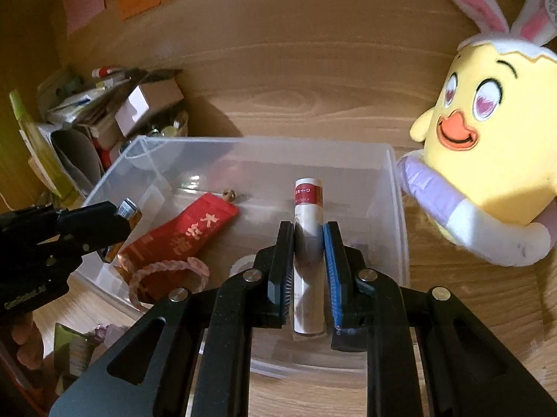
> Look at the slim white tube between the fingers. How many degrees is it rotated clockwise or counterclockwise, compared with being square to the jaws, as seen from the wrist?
counterclockwise by 1°
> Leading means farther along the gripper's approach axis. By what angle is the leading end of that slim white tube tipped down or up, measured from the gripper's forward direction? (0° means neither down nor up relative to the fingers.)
up by 54°
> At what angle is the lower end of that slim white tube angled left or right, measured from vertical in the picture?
right by 1°
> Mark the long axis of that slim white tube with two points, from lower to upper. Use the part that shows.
(309,334) and (307,178)
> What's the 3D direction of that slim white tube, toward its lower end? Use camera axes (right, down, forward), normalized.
[-0.02, 0.98, -0.22]
